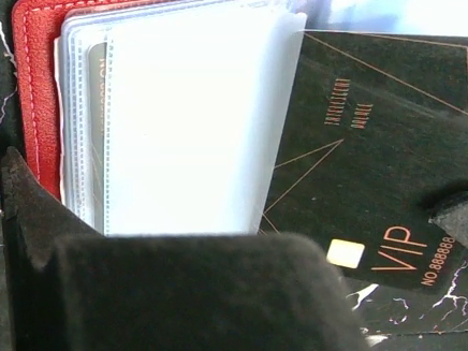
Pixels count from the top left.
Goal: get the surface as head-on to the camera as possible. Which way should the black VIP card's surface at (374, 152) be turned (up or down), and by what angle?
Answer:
turn it up by 34°
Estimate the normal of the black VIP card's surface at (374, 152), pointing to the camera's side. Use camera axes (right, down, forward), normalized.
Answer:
(-0.02, 0.59, -0.80)
